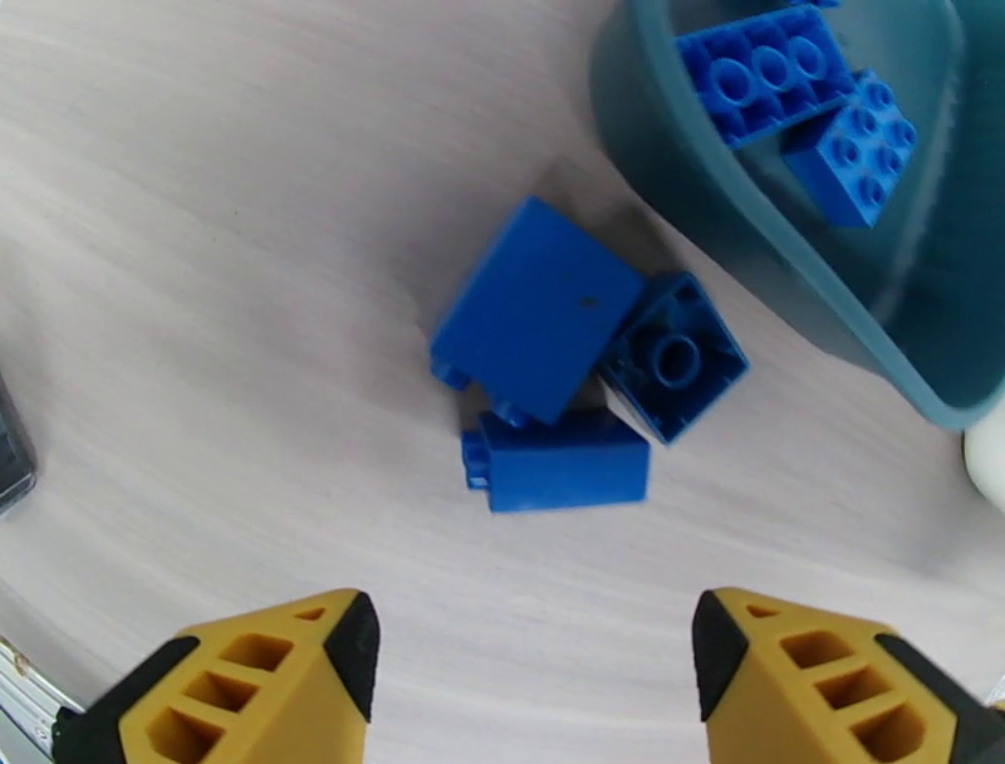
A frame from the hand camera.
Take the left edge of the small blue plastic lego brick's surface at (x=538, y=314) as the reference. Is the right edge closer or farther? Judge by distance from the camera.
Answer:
farther
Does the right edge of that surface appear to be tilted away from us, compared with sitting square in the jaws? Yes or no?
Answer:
yes
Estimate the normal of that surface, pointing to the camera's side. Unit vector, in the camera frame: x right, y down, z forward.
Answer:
(0.16, 0.17, -0.97)
